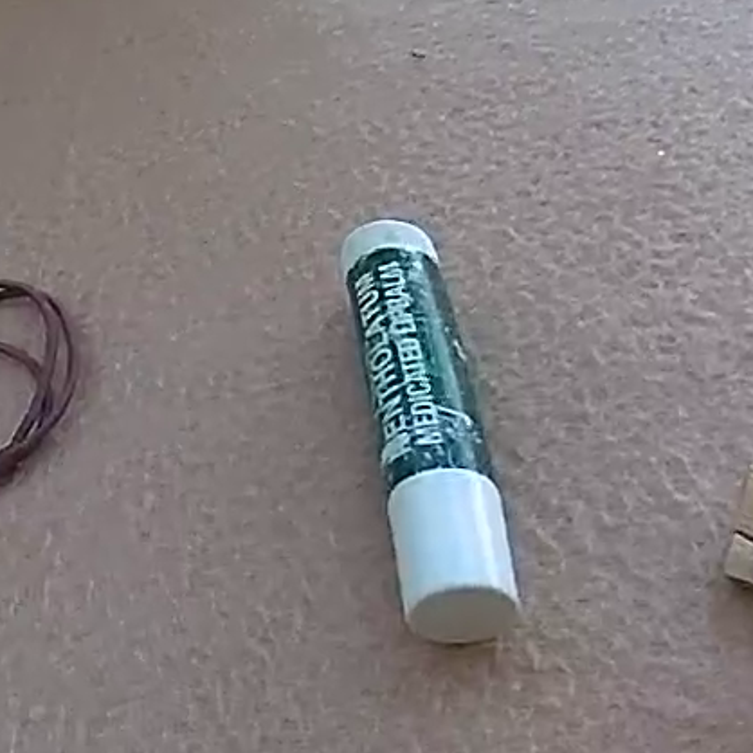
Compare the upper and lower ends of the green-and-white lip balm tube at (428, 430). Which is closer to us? The lower end.
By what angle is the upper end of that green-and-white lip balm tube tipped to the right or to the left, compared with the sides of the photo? To the left by 12°.
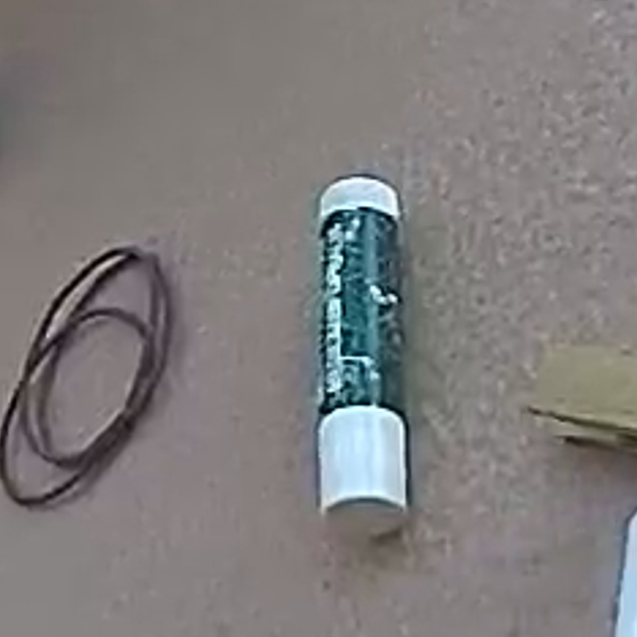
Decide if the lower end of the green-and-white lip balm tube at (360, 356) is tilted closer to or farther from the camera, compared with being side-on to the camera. Closer to the camera.
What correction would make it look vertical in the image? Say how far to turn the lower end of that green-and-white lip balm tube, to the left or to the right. Turn it to the left by 1°.
